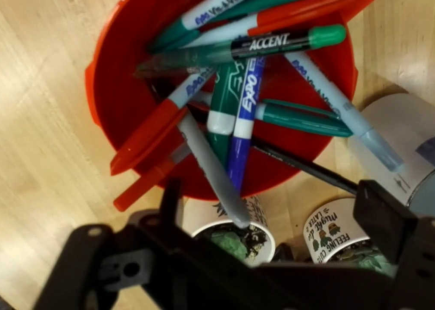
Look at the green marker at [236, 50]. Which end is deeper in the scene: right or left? left
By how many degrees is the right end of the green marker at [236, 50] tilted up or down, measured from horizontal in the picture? up by 10°
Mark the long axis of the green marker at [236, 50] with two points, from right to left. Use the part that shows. [345, 32] and [134, 68]
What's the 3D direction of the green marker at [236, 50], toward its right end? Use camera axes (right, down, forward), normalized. [0.83, 0.04, -0.56]
